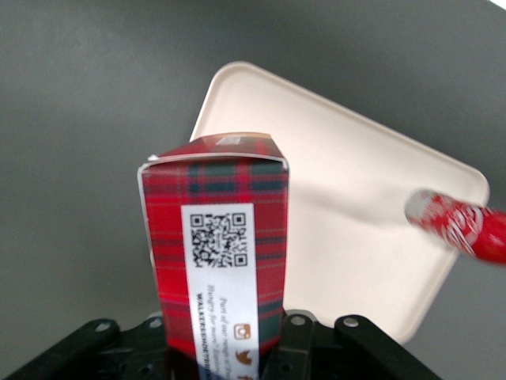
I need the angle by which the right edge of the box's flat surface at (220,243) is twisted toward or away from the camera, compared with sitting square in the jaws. 0 degrees.
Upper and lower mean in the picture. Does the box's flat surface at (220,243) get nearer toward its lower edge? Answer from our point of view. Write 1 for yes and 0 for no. 0
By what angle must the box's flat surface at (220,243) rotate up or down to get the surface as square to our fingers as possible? Turn it 7 degrees up.
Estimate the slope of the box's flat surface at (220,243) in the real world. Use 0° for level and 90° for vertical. 6 degrees.
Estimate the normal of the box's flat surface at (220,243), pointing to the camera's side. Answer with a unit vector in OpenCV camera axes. [0.00, 0.26, -0.96]
